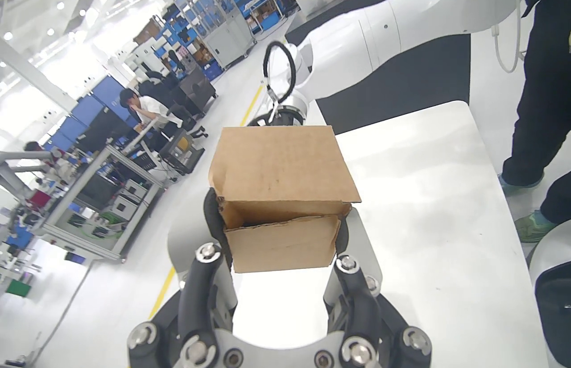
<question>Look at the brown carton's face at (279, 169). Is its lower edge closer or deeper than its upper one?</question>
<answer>Closer</answer>
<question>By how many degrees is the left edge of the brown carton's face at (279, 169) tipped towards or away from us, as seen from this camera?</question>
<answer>0 degrees</answer>
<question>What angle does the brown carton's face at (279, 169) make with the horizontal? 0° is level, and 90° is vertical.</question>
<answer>32 degrees</answer>
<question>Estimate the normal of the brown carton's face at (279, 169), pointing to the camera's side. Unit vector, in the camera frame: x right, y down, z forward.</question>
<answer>(0.02, -0.75, -0.66)</answer>
